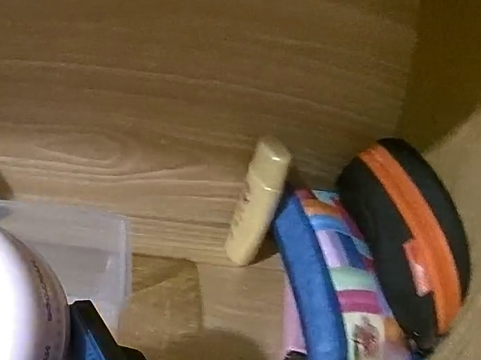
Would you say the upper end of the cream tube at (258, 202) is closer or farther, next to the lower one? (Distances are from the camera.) Closer.
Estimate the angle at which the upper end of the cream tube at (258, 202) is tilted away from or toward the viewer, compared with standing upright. 0 degrees.
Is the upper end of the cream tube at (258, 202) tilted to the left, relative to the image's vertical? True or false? False.
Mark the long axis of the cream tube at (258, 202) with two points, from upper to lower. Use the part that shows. (276, 138) and (235, 263)
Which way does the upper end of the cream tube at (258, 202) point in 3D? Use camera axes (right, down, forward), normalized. [0.26, -0.85, -0.47]
